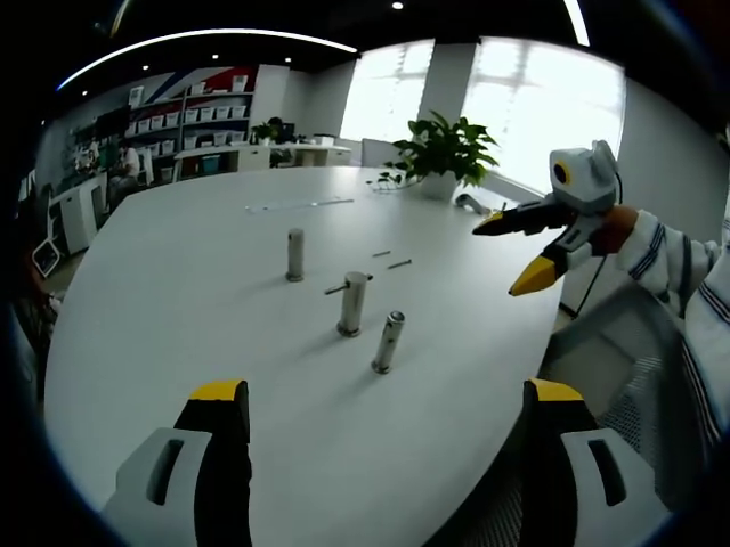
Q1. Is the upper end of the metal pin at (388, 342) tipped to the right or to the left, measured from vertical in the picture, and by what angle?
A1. right by 17°

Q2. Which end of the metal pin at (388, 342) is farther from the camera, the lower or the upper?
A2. lower

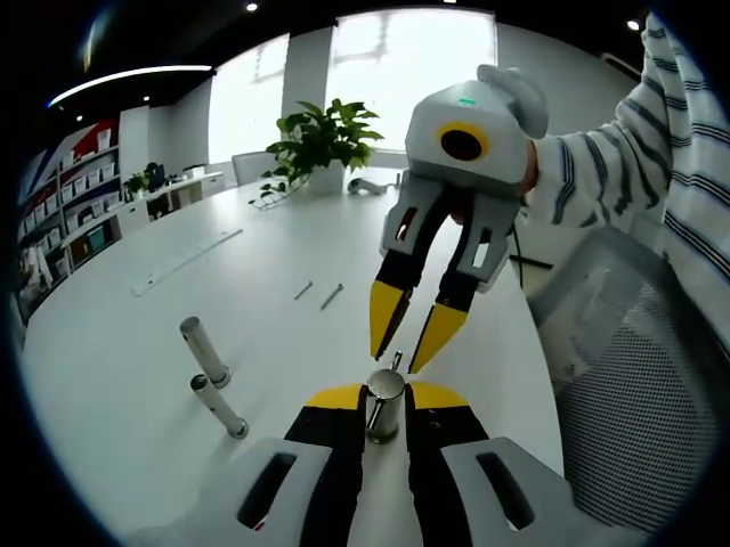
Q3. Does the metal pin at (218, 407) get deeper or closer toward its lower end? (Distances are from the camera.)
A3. deeper

